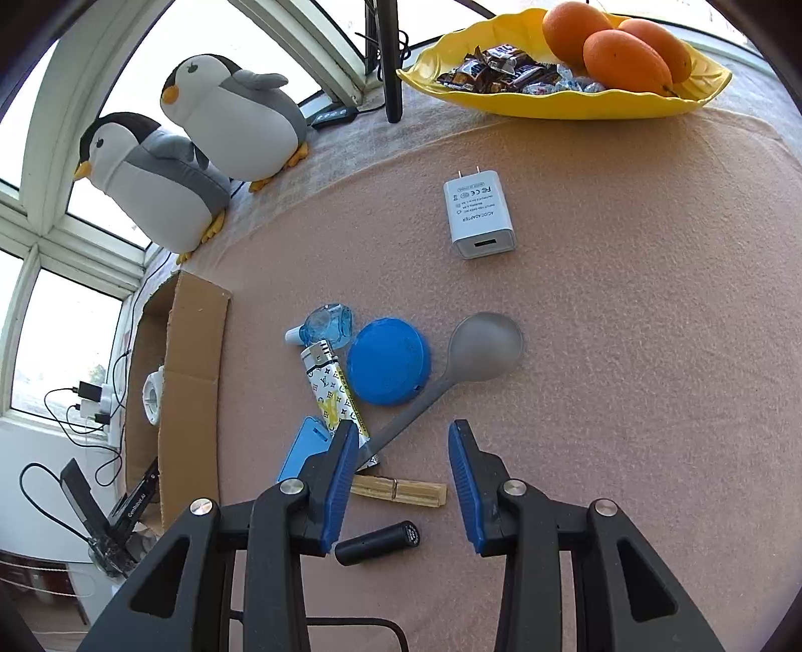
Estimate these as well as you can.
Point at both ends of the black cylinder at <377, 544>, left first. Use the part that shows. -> <335, 557> and <418, 529>
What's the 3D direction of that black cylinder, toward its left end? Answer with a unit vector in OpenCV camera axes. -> [-0.81, 0.56, 0.19]
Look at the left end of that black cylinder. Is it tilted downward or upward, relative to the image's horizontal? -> Downward.
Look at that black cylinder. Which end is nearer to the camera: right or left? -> The right end.
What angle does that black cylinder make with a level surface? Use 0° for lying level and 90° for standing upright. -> 2°.
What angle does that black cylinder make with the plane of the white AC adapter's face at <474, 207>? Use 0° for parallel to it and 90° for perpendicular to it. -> 3°.
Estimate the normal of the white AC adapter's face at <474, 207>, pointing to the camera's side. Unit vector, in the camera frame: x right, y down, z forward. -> [-0.45, -0.27, -0.85]
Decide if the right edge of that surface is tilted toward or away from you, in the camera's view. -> Toward me.
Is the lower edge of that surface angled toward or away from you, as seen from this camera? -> Toward me.
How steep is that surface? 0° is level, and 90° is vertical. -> 2°.
